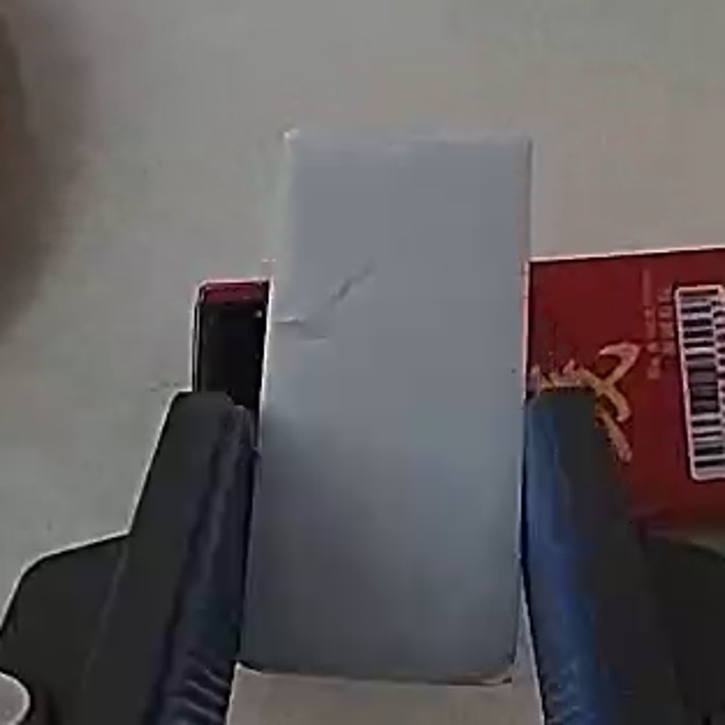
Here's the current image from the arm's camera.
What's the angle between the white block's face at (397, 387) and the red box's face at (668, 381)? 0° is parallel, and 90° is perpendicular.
4 degrees
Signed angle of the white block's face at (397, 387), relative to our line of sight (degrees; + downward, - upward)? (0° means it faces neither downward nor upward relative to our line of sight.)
-11
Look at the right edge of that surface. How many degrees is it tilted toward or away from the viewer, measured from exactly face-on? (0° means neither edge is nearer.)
3 degrees toward
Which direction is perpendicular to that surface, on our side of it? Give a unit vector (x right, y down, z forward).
(-0.08, -0.21, -0.97)
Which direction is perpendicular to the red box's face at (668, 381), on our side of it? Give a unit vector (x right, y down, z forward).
(-0.13, -0.25, -0.96)
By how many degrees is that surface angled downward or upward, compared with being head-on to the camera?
14 degrees up
